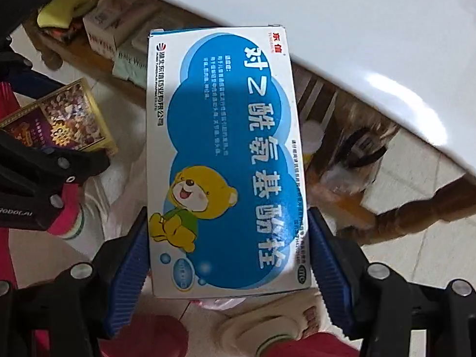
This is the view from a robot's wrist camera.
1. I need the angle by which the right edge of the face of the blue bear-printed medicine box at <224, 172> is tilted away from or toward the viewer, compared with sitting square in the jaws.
1° toward
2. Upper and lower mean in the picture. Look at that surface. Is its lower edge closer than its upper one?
yep
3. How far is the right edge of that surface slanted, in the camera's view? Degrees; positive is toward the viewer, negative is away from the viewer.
2
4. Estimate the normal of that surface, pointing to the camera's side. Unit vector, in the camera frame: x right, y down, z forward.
(0.00, -0.13, -0.99)
